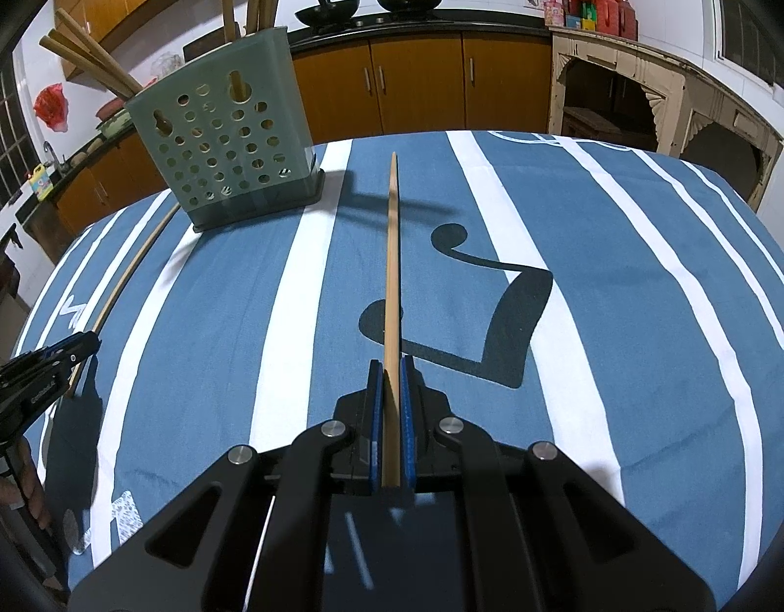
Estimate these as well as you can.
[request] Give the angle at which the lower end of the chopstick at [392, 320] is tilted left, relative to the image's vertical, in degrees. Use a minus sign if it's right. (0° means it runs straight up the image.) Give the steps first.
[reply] Ends: lower [392, 486]; upper [393, 152]
Result: 0
